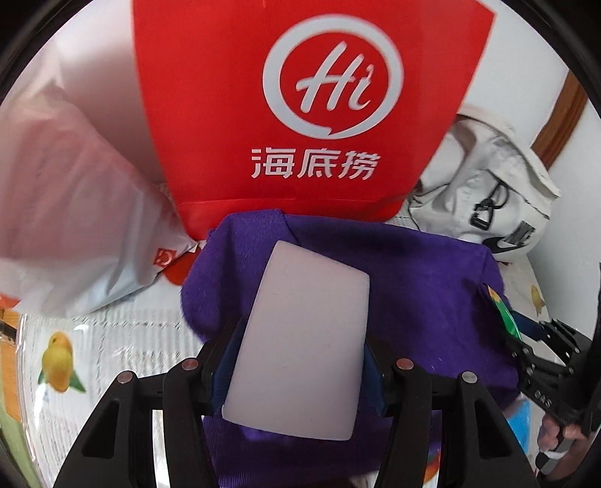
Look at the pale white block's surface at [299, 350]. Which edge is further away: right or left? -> right
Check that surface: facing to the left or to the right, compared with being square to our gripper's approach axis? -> right
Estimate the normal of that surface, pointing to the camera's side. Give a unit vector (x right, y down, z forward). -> (0.17, -0.51, -0.84)
